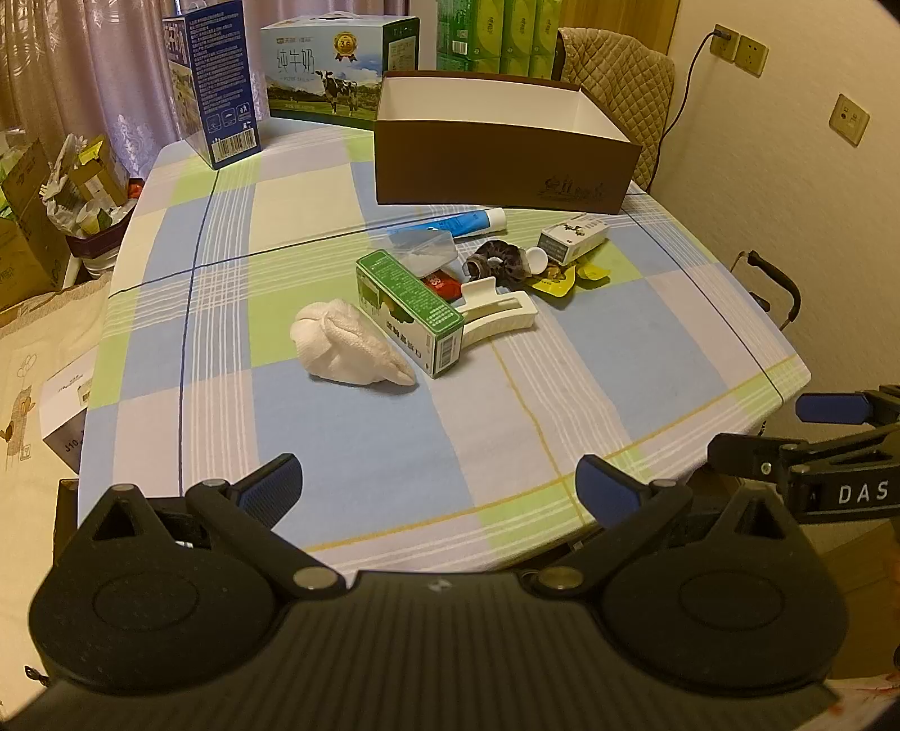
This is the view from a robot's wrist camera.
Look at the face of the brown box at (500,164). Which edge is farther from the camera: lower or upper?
Lower.
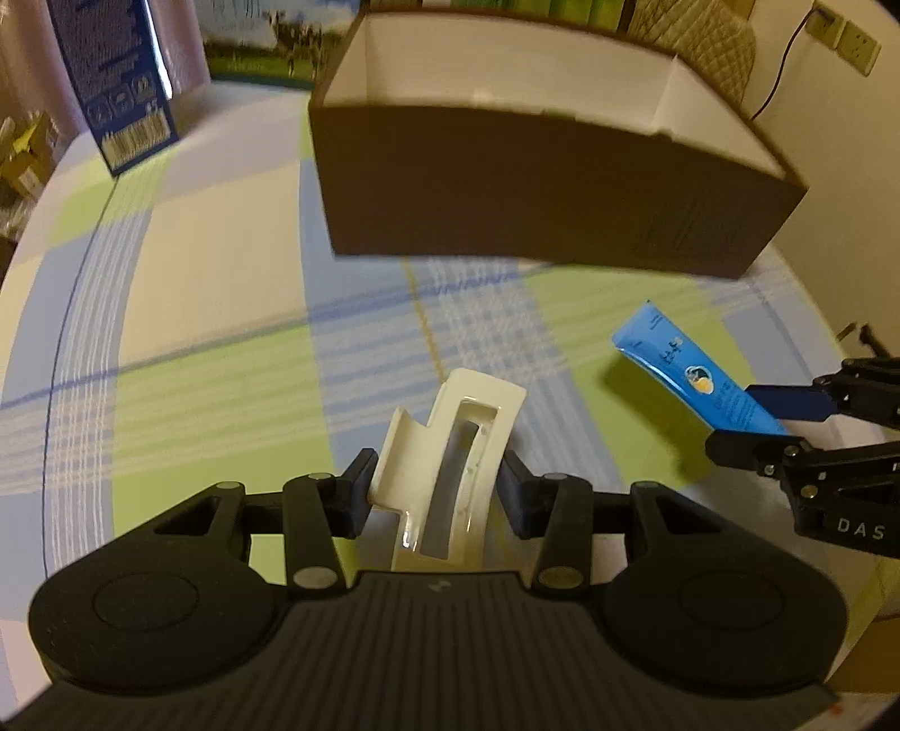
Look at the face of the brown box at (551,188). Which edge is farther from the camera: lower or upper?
Lower.
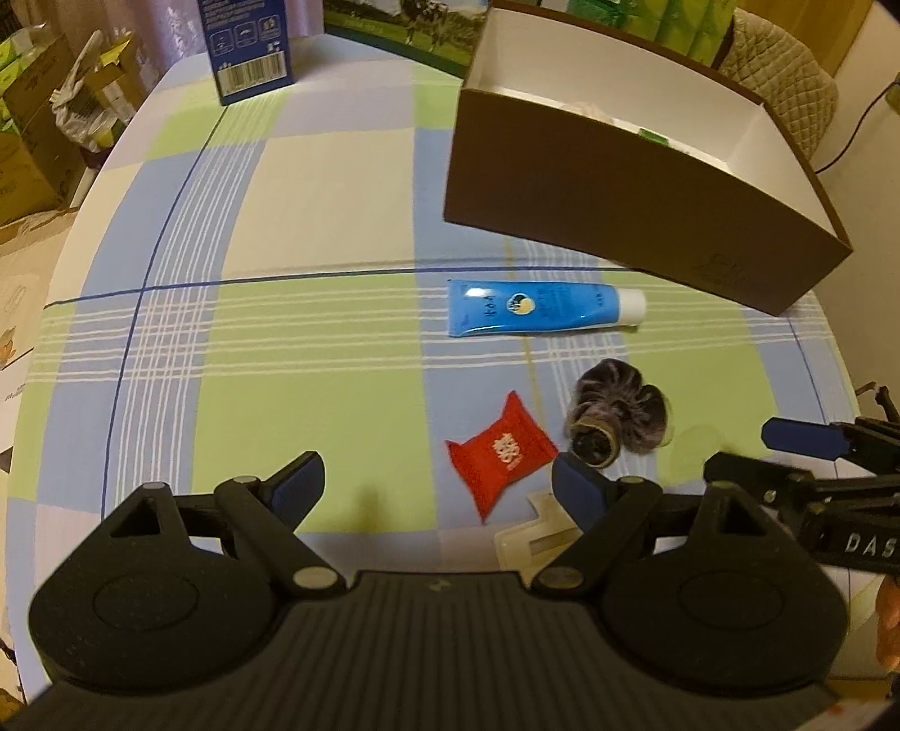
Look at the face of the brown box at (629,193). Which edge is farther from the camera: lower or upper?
Lower.
